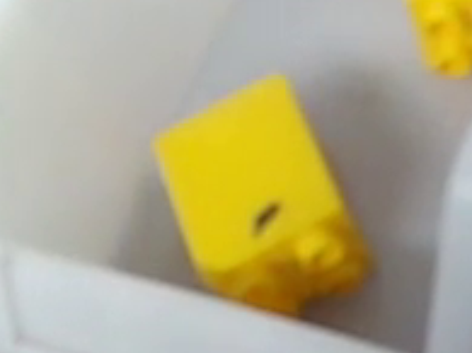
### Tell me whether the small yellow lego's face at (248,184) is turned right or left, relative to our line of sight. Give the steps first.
Normal (right, down, forward): (-0.34, -0.45, -0.82)
Result: Left

